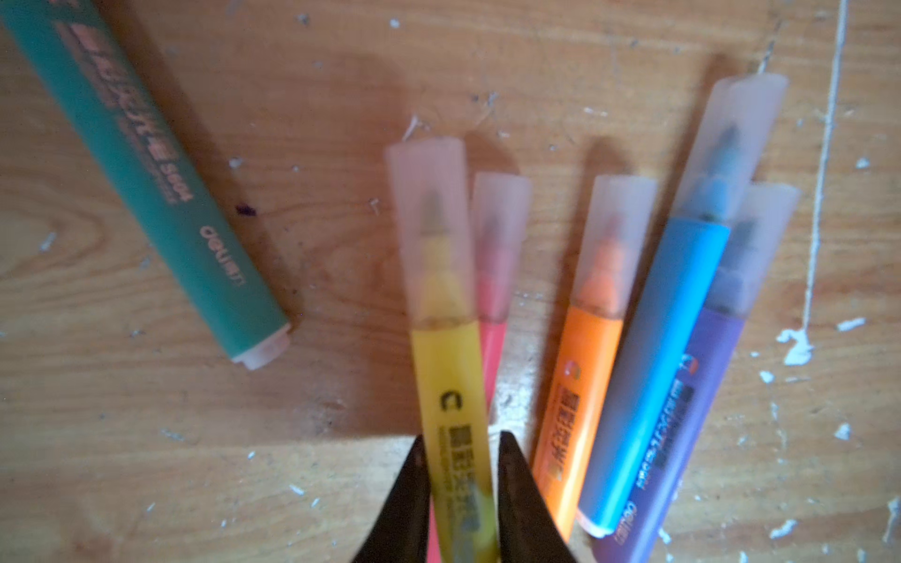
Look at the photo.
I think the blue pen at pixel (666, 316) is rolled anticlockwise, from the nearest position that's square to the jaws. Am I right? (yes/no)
No

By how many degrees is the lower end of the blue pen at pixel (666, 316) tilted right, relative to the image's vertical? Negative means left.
-20

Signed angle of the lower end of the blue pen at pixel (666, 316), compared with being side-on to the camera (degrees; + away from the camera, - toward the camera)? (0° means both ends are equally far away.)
8

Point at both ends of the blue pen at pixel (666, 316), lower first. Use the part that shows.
(589, 533) and (752, 74)

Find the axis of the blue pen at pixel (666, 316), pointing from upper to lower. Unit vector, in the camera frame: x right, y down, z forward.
(-0.25, 0.95, 0.20)

